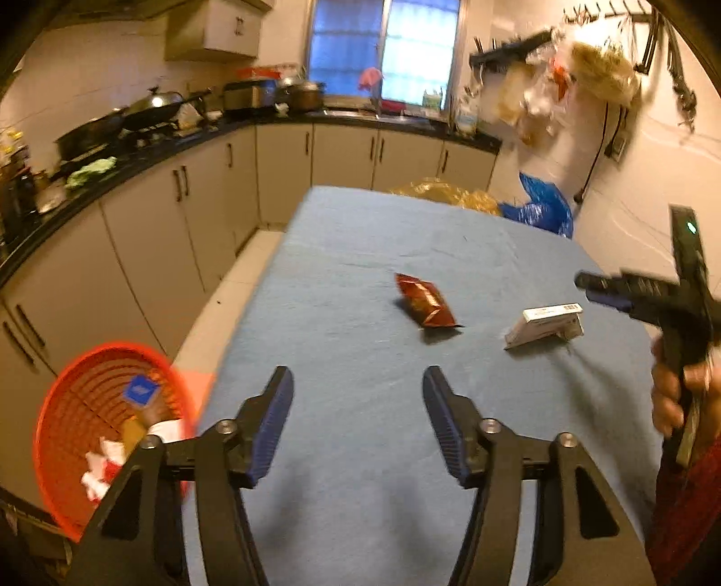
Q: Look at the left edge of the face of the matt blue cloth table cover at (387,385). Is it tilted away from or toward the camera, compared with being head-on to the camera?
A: Toward
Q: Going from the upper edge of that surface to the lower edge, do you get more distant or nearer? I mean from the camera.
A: Nearer
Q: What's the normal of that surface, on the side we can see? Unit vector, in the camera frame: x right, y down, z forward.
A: (0.12, -0.75, -0.64)
